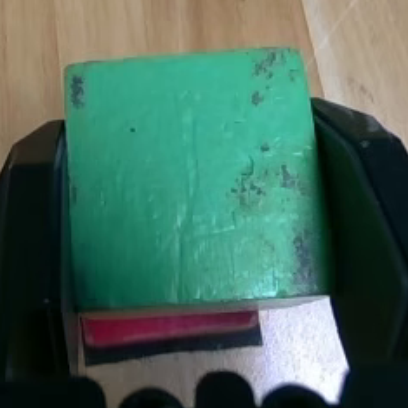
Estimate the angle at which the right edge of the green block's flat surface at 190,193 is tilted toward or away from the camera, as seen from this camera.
3° away.
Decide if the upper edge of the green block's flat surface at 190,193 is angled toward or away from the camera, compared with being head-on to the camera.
Away.
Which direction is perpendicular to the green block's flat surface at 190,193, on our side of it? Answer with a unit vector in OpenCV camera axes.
(0.07, -0.16, -0.99)
